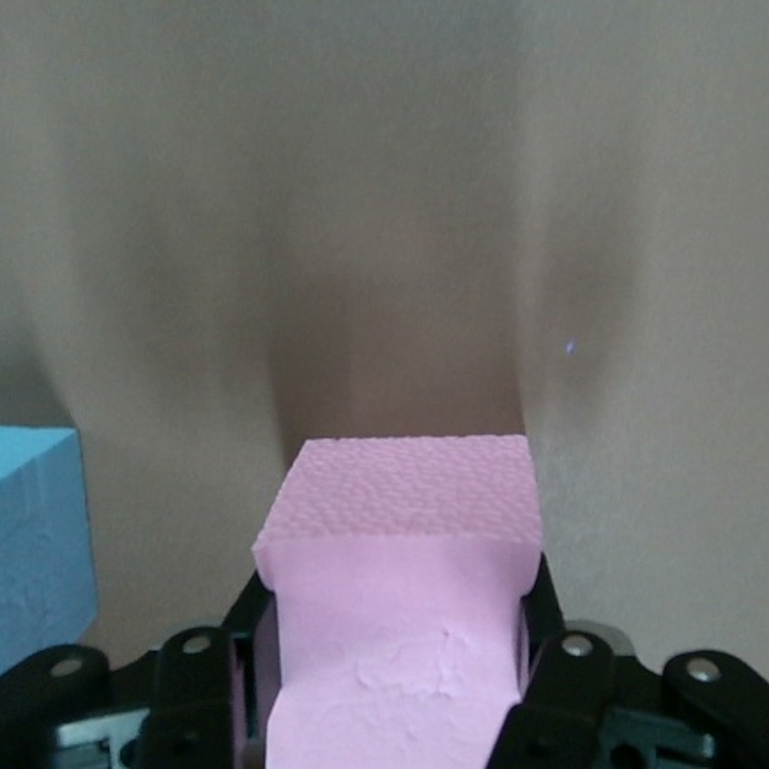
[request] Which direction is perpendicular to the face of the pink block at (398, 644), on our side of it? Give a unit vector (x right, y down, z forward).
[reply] x=-0.06, y=0.21, z=-0.98
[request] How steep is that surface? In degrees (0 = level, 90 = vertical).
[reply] 5 degrees.
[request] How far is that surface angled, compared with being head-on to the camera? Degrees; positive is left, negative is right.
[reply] 2
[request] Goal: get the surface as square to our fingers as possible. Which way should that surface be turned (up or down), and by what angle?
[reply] Turn it up by 4 degrees.
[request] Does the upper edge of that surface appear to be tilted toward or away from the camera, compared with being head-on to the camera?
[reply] Toward the camera.
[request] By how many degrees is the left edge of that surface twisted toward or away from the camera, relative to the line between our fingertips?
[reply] Toward the camera by 2 degrees.
